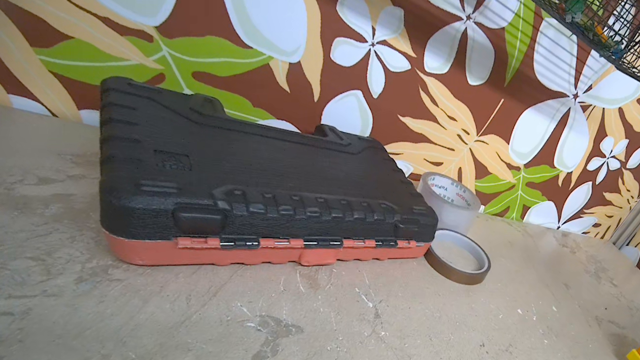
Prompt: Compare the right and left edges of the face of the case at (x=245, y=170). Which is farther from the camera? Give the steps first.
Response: Normal (right, down, forward): (0.21, -0.87, -0.44)
Result: right

